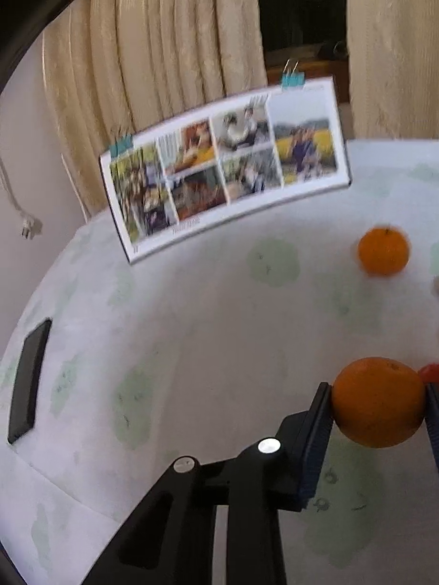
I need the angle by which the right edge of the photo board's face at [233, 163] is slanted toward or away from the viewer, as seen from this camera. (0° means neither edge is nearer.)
Toward by 3°.

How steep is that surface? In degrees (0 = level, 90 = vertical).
72°.

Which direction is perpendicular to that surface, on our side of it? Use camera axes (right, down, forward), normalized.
(-0.06, 0.38, -0.92)

